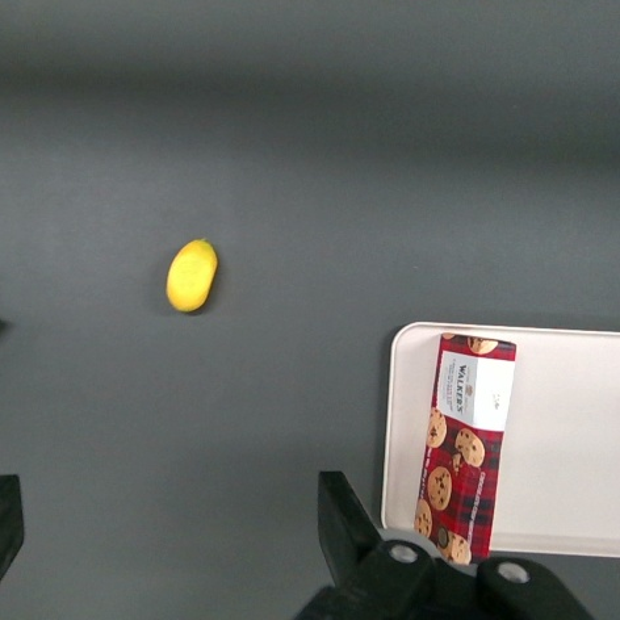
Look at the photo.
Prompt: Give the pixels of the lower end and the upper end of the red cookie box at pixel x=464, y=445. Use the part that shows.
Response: x=447, y=559 and x=479, y=337

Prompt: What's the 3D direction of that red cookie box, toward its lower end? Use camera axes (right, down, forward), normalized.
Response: [-0.14, 0.99, -0.04]

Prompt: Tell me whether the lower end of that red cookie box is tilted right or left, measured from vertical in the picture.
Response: left

